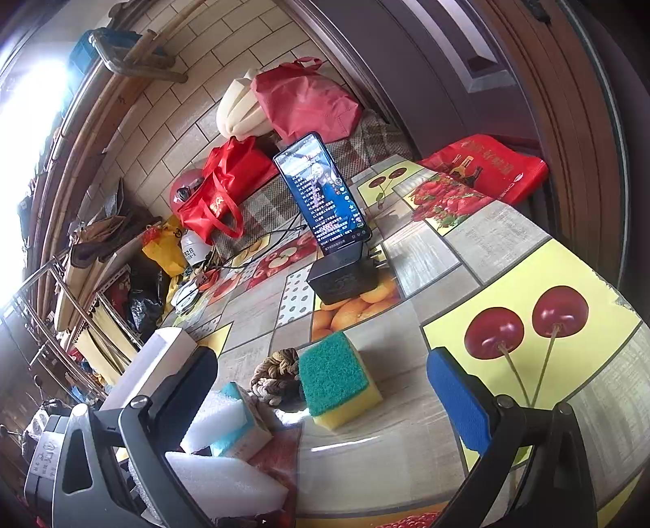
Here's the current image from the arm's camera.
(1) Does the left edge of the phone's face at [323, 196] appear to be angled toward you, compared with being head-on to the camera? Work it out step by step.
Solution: Normal (right, down, forward): x=-0.33, y=0.32, z=-0.89
Result: no
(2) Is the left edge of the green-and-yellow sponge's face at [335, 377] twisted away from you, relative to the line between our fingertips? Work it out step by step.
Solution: Normal (right, down, forward): x=-0.55, y=-0.72, z=-0.42
Line between the fingertips: x=1.00, y=0.00, z=0.01
Result: yes
